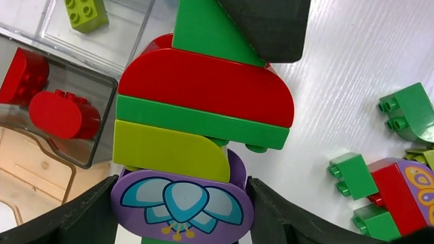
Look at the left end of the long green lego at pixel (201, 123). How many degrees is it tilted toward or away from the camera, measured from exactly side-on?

2° toward.

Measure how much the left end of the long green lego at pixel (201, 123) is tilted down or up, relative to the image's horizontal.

12° up.

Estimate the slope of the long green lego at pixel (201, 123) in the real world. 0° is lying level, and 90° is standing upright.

16°.

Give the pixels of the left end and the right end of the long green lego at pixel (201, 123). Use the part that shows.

(116, 105) and (286, 142)

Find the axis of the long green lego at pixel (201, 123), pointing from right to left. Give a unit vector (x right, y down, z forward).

x=-0.97, y=-0.21, z=-0.09

